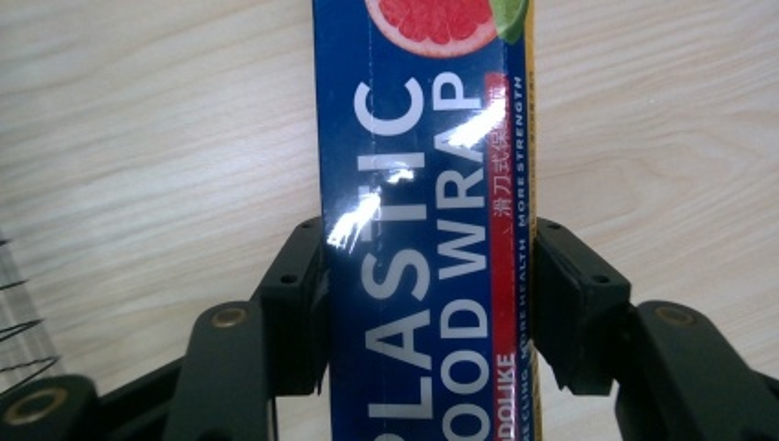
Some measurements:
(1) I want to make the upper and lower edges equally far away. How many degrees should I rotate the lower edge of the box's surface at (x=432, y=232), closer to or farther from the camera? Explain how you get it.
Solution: Normal (right, down, forward): x=-0.04, y=0.00, z=-1.00
Result: turn it 2 deg closer to the camera
